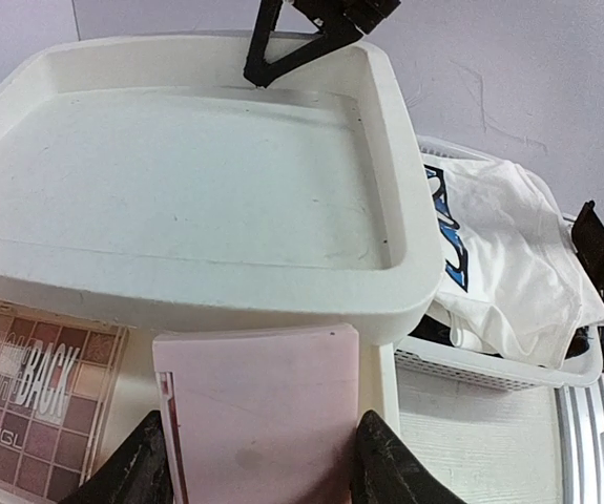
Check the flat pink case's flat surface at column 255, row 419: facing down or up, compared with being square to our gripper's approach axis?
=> up
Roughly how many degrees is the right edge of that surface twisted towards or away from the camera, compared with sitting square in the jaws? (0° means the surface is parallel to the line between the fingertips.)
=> away by 5°
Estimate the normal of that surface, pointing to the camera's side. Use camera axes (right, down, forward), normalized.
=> [0.18, -0.08, -0.98]
